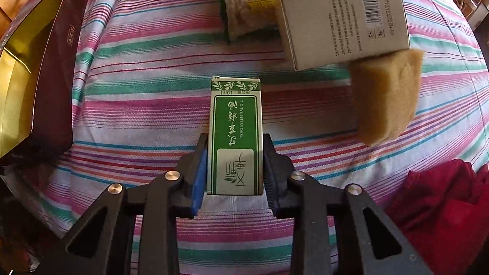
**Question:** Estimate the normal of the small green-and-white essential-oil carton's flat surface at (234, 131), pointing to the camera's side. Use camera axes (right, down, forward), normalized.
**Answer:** x=0.01, y=-0.19, z=-0.98

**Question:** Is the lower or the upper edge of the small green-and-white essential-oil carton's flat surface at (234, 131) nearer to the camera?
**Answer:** the lower edge

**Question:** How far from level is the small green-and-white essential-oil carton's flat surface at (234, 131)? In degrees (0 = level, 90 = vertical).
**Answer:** 1°

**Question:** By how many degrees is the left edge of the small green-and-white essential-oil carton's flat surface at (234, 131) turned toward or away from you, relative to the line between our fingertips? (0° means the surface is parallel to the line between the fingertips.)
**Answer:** 2° away from me

